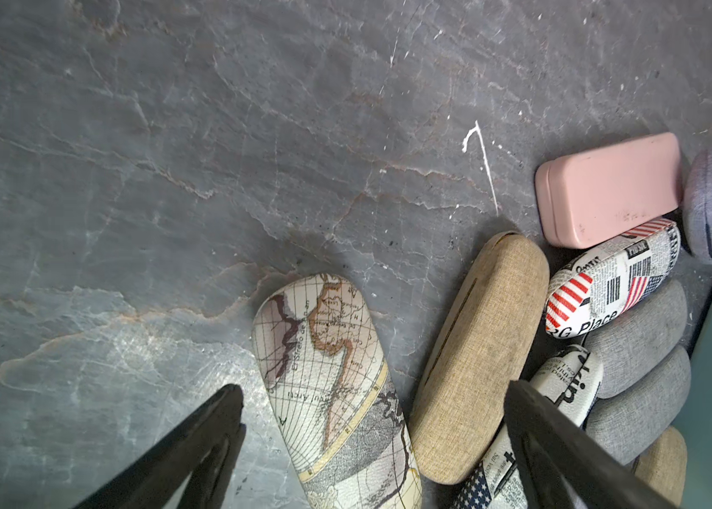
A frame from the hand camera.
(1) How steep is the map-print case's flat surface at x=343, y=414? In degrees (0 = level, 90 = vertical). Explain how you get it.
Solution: Normal (right, down, forward): [0.37, 0.05, -0.93]
Up: [0.31, 0.06, -0.95]
Result: 4°.
